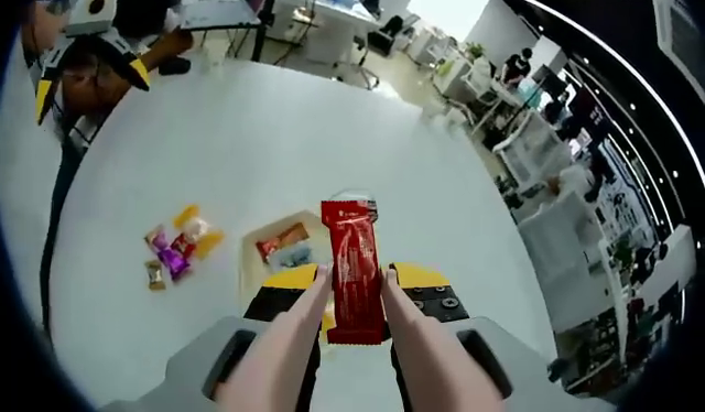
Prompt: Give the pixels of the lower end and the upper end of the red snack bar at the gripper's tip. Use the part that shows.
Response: (365,344) and (346,199)

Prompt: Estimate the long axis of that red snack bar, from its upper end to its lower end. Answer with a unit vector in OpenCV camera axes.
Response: [0.11, 0.85, -0.51]

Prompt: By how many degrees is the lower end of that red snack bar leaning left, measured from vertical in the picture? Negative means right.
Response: -7

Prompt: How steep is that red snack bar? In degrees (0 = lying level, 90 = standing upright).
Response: 1 deg

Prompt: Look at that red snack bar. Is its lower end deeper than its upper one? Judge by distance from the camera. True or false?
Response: false

